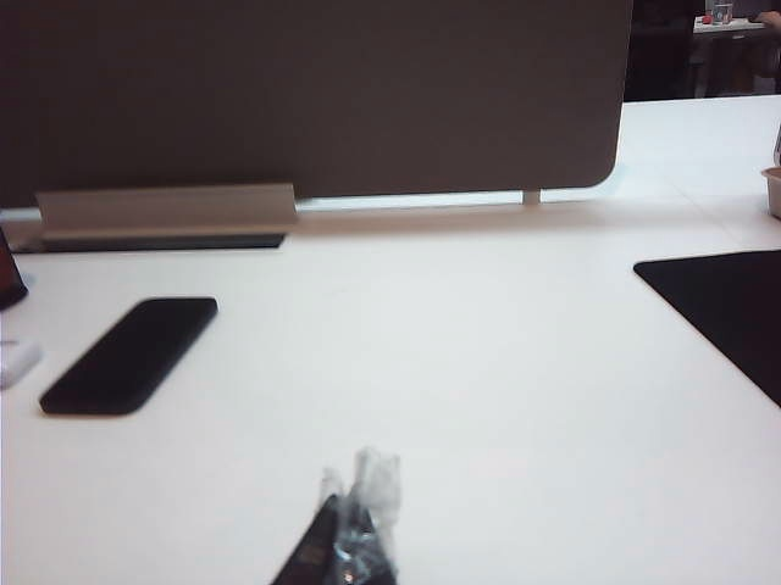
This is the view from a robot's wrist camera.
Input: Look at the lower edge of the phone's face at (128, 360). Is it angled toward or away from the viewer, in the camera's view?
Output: toward
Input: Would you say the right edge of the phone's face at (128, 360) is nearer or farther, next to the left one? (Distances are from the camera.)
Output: nearer
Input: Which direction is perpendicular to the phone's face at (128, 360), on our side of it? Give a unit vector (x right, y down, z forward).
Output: (-0.08, -0.89, -0.45)
